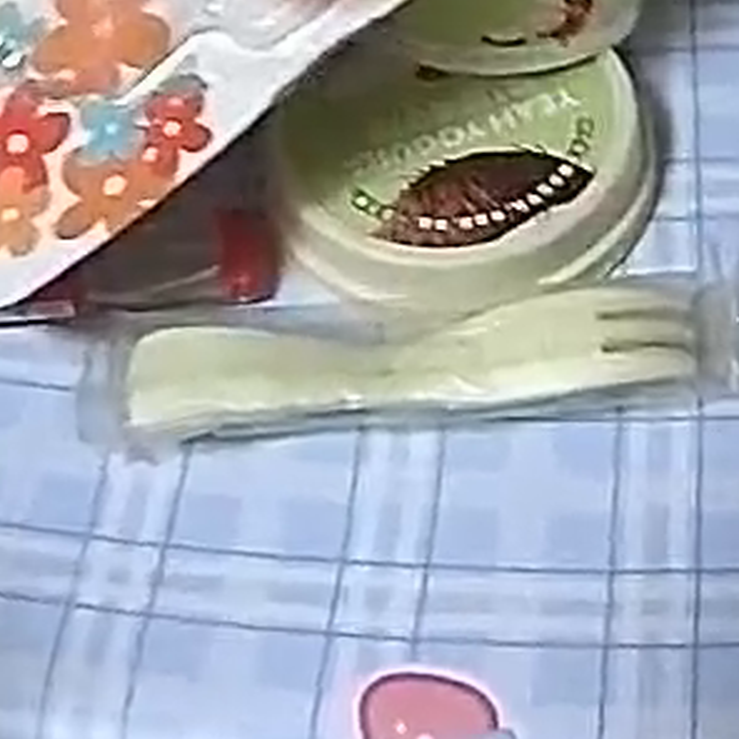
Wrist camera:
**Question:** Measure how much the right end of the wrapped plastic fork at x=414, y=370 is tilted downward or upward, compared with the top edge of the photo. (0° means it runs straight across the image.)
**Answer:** Up by 6°.

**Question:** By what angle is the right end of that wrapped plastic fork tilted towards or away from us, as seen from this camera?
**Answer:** Towards by 8°.

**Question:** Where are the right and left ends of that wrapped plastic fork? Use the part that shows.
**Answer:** x=718, y=327 and x=108, y=396

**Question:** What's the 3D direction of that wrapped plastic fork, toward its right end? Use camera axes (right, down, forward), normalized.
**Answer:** [0.98, -0.10, -0.16]

